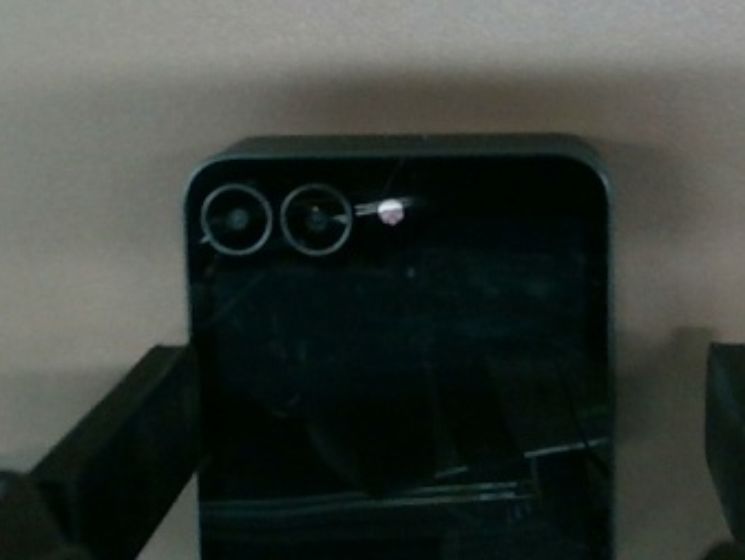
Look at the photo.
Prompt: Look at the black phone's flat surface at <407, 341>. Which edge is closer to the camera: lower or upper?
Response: The upper edge.

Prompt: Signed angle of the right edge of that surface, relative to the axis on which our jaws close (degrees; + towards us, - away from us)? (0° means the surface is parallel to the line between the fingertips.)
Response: -1

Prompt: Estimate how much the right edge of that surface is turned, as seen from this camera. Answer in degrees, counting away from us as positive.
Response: -6

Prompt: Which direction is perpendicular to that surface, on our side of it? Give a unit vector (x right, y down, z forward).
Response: [-0.14, 0.30, -0.95]

